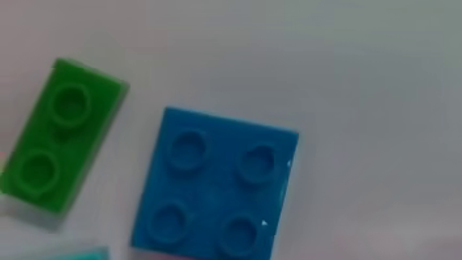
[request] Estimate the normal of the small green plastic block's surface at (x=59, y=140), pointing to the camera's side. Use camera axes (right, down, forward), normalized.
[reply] x=-0.02, y=0.02, z=-1.00
